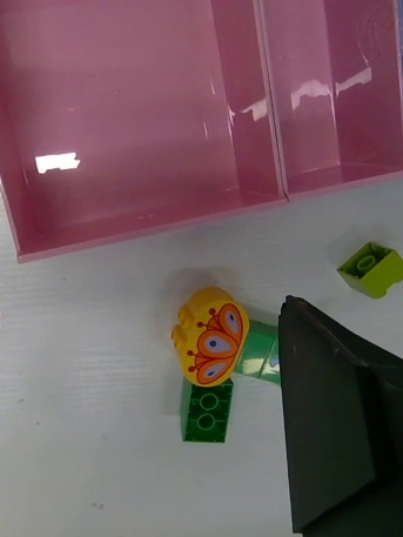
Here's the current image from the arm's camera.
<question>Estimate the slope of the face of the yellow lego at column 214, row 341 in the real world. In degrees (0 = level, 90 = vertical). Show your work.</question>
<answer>Normal (right, down, forward): x=0.21, y=0.21, z=-0.96
Up: x=0.22, y=0.22, z=-0.95
Result: 1 degree</answer>
